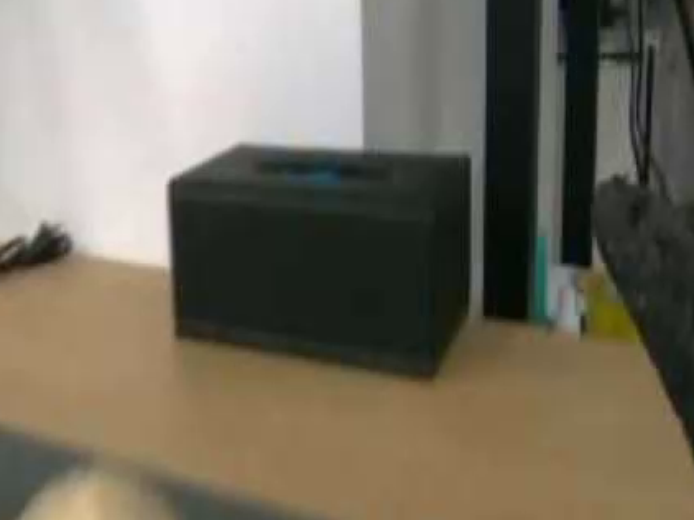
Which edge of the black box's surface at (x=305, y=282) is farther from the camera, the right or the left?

left

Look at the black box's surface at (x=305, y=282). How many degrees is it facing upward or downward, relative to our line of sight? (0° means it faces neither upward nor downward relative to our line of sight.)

19° down

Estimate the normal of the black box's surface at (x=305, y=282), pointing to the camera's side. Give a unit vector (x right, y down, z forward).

(-0.35, 0.28, -0.89)

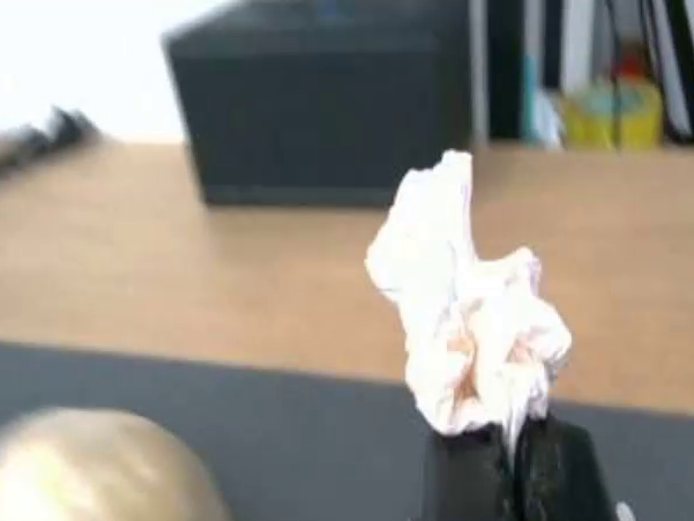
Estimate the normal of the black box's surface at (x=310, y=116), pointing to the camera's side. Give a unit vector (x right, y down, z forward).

(-0.35, 0.48, -0.81)

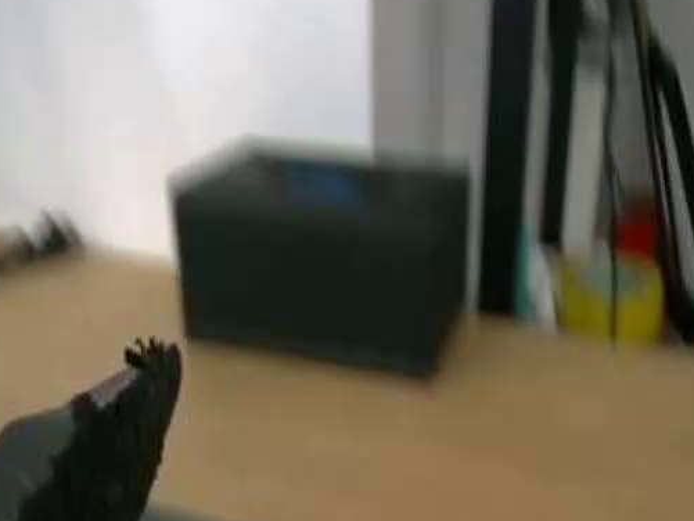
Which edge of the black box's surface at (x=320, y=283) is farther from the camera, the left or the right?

left

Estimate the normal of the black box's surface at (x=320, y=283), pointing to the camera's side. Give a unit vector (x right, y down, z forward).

(-0.36, 0.32, -0.88)

